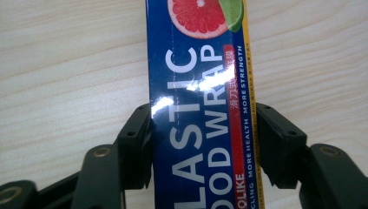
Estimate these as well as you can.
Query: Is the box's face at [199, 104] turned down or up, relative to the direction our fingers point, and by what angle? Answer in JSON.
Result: {"direction": "up", "degrees": 24}
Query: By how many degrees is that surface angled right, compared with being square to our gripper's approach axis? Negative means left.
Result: -3
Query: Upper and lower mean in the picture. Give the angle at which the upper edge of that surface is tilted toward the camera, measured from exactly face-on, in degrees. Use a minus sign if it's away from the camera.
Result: -6
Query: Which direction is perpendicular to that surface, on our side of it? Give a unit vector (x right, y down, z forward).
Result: x=-0.04, y=-0.11, z=-0.99
